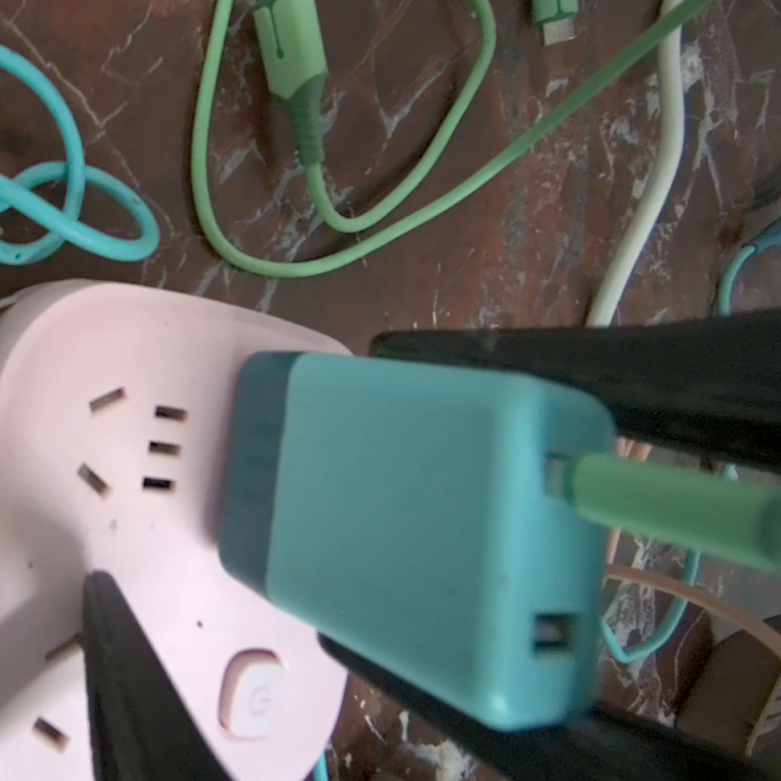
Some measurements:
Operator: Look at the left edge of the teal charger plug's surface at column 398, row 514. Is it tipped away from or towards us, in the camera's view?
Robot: away
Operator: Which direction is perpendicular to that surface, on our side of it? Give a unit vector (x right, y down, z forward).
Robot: x=-0.49, y=-0.11, z=-0.87
